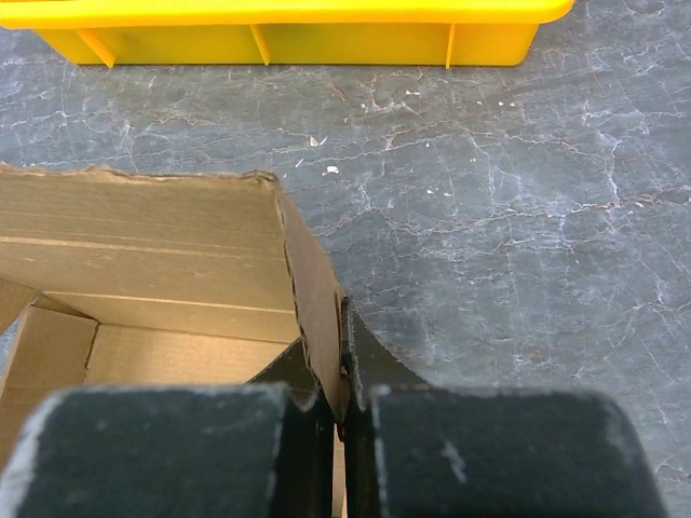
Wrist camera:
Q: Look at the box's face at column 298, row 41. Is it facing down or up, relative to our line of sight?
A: down
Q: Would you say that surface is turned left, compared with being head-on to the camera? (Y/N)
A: Y
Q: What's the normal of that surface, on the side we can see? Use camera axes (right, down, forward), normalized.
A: [-0.10, 0.99, -0.13]
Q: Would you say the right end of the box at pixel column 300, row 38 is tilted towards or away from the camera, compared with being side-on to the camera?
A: towards
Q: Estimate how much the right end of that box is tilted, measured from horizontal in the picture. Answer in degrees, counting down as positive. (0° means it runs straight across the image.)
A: 0
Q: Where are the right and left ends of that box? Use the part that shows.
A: column 564, row 41 and column 4, row 37
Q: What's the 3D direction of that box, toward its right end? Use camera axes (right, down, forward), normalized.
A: [0.99, 0.09, -0.15]
